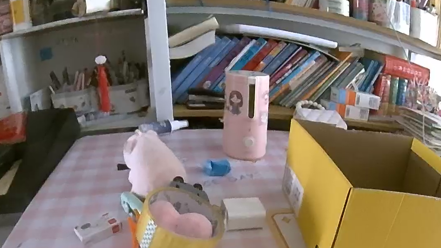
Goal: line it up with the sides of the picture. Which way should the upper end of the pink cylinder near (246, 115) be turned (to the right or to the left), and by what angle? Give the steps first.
Ends: upper (246, 70); lower (244, 160)
Result: Turn it 1 deg left.
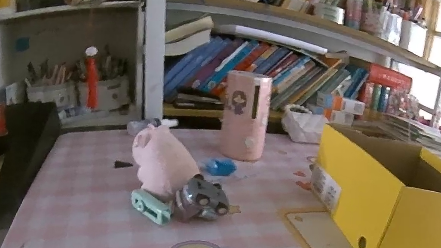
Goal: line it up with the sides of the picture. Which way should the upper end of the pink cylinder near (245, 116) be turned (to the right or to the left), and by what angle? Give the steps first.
Ends: upper (250, 72); lower (239, 160)
Result: Turn it 8 deg left.
